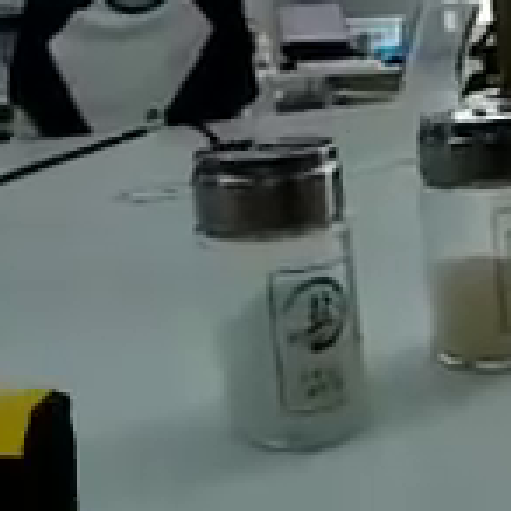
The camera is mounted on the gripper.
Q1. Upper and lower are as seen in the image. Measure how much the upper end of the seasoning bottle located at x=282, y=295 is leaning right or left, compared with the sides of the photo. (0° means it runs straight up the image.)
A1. 8° left

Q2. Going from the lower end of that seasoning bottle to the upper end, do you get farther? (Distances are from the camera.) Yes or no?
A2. no

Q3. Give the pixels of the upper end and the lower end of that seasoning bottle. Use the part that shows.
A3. x=263, y=141 and x=308, y=448

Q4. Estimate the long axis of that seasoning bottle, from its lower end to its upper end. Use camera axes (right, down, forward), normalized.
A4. [-0.12, -0.96, -0.23]

